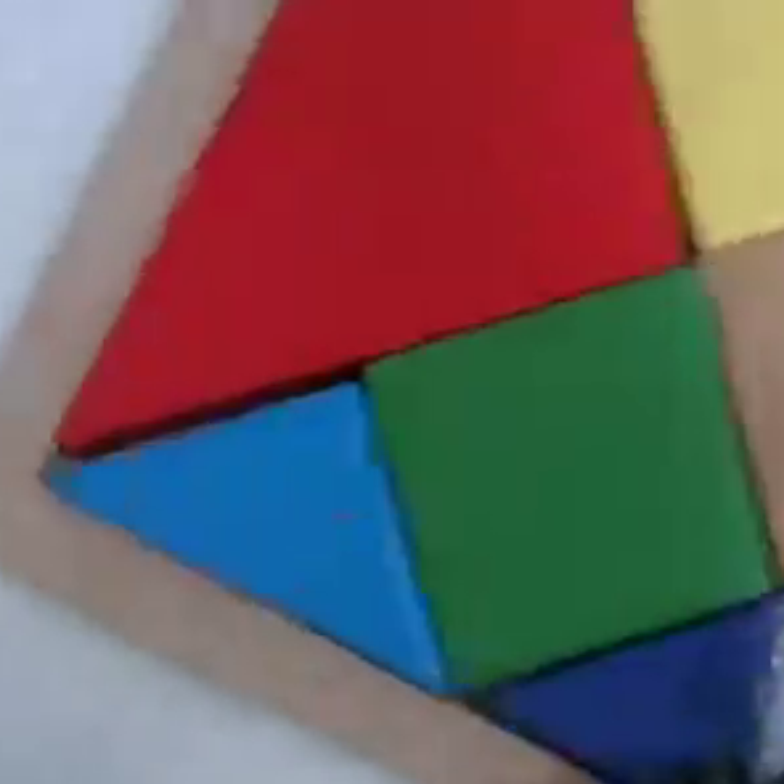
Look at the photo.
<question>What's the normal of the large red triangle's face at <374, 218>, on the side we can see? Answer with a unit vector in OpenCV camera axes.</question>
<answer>x=-0.33, y=-0.14, z=-0.93</answer>
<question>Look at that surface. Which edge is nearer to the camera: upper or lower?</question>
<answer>lower</answer>
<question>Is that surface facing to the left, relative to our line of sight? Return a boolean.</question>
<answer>true</answer>
